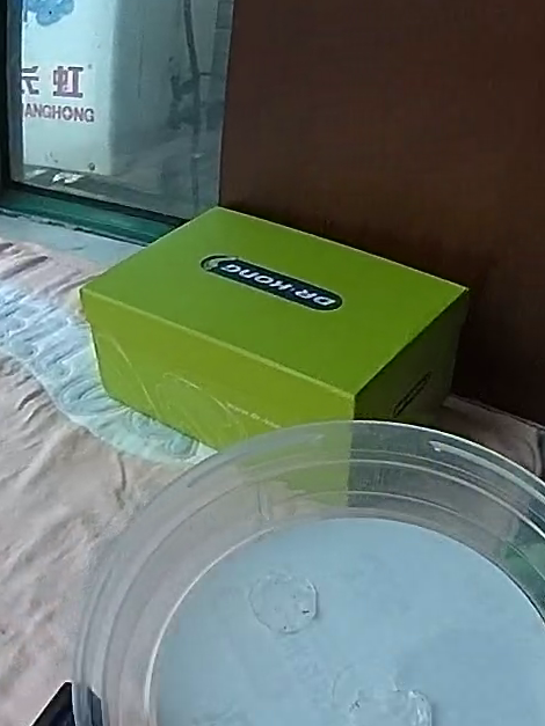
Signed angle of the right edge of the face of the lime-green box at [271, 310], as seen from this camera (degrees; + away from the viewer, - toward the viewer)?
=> -3
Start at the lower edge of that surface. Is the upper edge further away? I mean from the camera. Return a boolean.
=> True
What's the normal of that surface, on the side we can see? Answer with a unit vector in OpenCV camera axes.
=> x=-0.03, y=-0.80, z=-0.60
